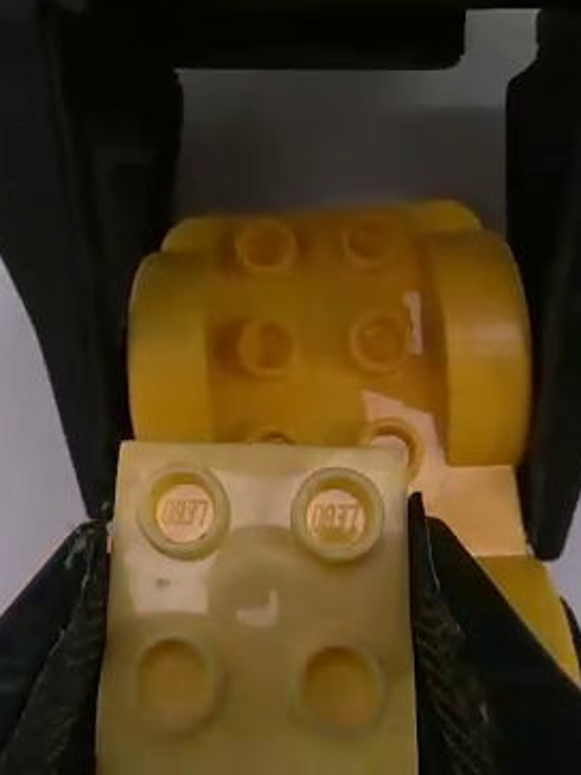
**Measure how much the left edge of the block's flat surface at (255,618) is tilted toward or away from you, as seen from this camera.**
5° away from me

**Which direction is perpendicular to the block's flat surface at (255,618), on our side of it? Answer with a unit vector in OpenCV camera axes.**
x=-0.04, y=-0.30, z=-0.95

